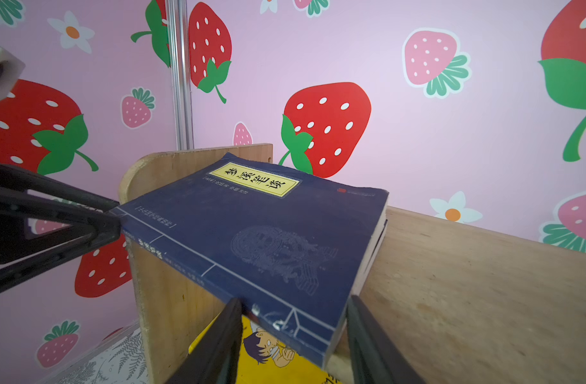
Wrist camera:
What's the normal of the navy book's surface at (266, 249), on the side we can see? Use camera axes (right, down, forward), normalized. [-0.03, -0.88, -0.47]
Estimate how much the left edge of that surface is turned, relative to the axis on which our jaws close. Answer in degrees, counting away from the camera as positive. 2
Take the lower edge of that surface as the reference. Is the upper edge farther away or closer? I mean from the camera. Farther away
